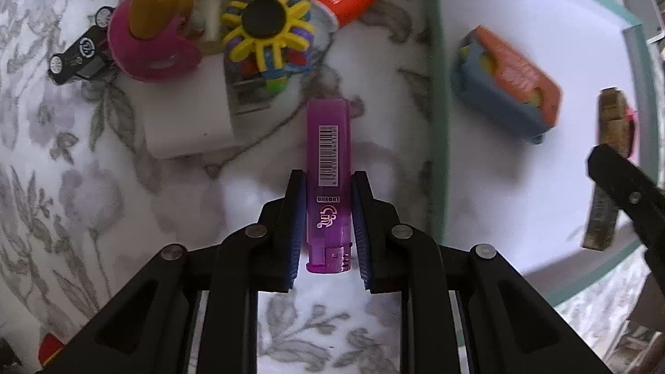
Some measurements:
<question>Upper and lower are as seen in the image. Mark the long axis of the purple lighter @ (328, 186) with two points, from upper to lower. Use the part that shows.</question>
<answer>(327, 98) and (329, 273)</answer>
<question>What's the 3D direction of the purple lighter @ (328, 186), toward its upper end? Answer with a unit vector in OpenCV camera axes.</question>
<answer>x=-0.01, y=-0.99, z=-0.12</answer>
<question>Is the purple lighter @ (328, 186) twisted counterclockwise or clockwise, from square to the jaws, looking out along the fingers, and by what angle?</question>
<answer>counterclockwise by 1°</answer>
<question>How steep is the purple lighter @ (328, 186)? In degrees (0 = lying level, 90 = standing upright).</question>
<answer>0°</answer>
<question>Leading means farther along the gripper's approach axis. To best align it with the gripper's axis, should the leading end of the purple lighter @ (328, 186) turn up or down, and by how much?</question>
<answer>turn it down by 65°</answer>
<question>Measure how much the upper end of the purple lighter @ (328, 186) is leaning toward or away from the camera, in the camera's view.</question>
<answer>toward by 8°</answer>
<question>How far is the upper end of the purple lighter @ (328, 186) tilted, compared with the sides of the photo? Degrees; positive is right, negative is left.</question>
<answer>0</answer>
